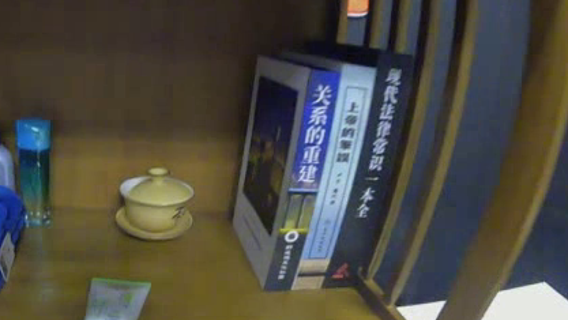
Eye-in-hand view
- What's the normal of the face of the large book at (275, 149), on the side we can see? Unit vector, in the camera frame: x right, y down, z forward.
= [-0.94, -0.07, -0.34]
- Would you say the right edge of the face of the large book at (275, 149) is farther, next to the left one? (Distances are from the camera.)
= Nope.
